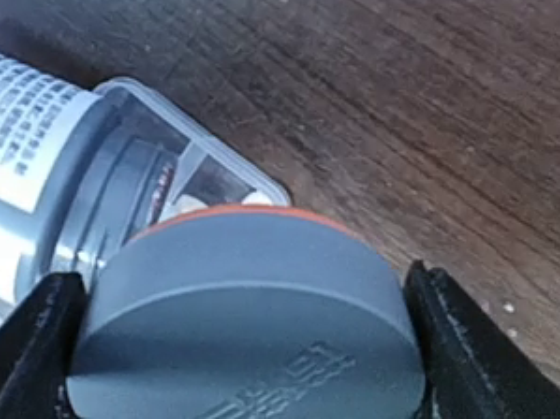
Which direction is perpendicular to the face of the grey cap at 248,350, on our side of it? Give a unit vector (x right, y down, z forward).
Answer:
x=0.05, y=0.52, z=-0.85
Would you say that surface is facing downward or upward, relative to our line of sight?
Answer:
Down.
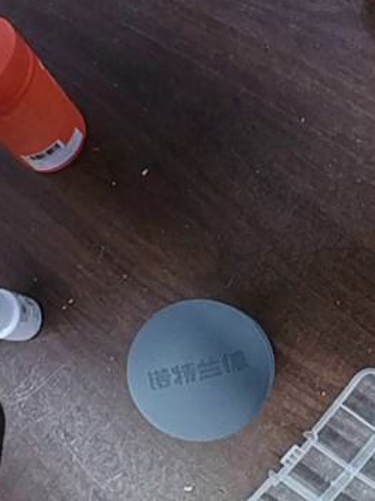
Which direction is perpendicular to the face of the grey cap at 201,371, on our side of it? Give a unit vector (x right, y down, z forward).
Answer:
x=-0.17, y=-0.21, z=-0.96
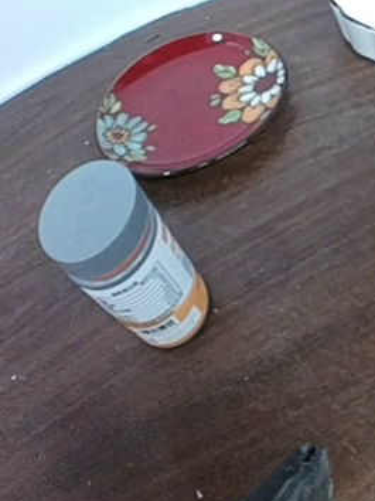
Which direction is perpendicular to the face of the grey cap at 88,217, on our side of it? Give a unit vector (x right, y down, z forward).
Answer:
x=-0.32, y=-0.48, z=-0.82
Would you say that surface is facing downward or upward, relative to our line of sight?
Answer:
Up.
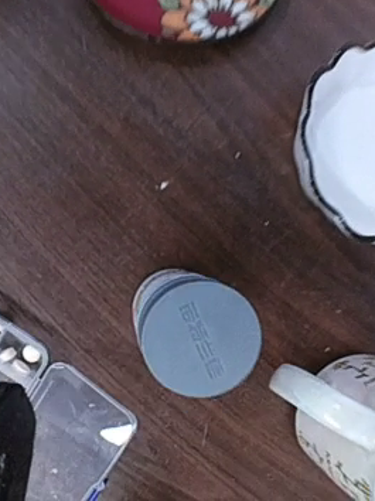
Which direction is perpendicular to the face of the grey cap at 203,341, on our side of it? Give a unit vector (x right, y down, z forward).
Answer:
x=0.14, y=-0.01, z=-0.99
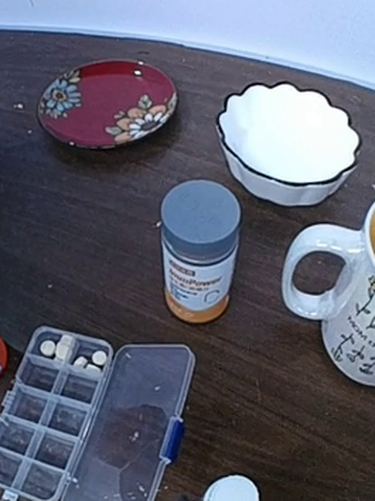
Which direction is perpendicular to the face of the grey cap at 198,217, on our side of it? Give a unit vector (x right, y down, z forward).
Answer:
x=0.00, y=-0.58, z=-0.82
